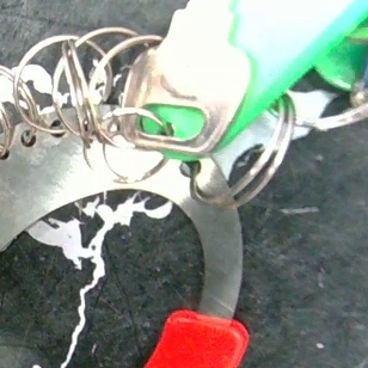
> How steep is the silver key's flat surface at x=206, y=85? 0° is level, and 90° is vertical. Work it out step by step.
Normal (right, down, forward): (-0.46, -0.02, -0.89)
Up: (-0.22, 0.19, -0.96)
Result: 19 degrees
